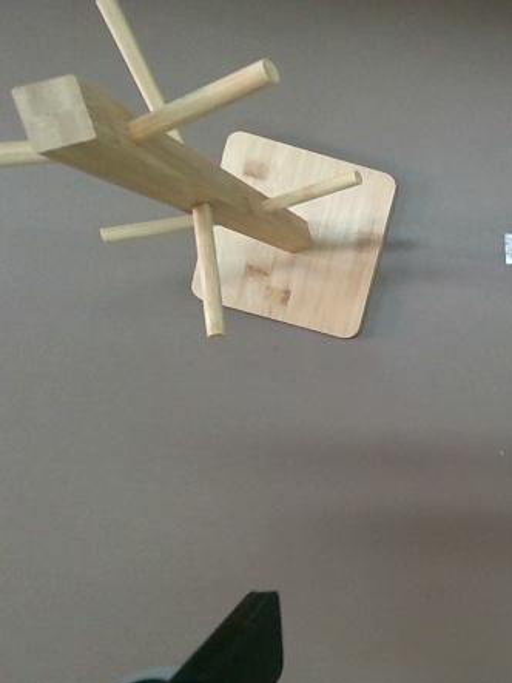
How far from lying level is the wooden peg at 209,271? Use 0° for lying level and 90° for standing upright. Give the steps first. Ends: upper 201,204; lower 216,336
Axis, lower to upper (right, down, forward): [-0.11, -0.93, 0.34]
Up: [-0.33, 0.03, -0.94]
Result: 18 deg
